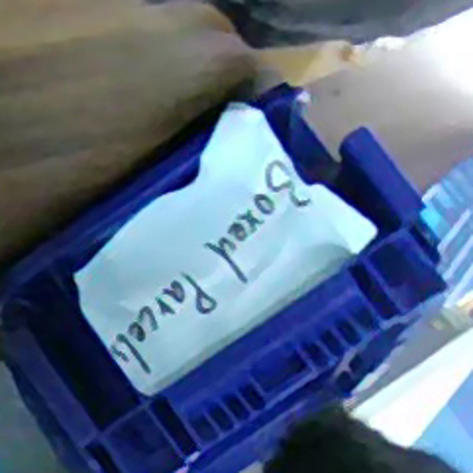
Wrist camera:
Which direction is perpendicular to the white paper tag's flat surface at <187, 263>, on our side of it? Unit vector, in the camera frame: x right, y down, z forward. (0.06, -0.19, -0.98)
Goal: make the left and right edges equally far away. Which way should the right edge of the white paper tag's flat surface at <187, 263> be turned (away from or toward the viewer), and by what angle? Turn it 1 deg toward the viewer
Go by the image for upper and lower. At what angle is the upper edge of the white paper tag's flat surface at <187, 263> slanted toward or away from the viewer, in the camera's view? 10 deg away
